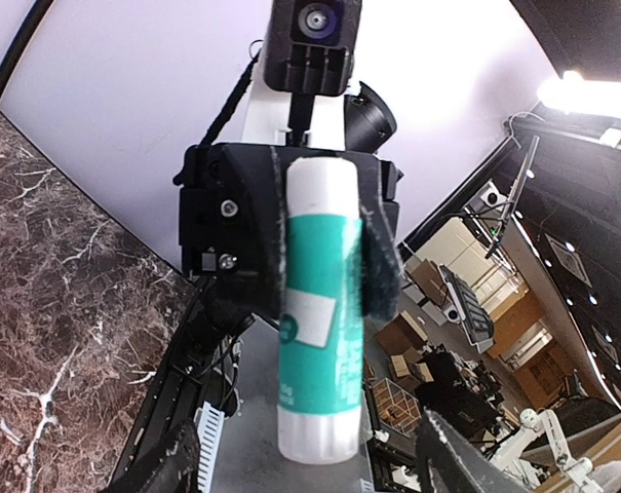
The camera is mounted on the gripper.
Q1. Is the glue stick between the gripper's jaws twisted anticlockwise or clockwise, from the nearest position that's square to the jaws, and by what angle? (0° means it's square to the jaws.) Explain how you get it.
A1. Ends: upper (321, 157); lower (322, 464)
Axis, lower to upper (right, down, forward): [-0.01, -0.99, 0.14]
Fingers: [-0.02, -0.40, 0.92]
Result: 1 degree clockwise.

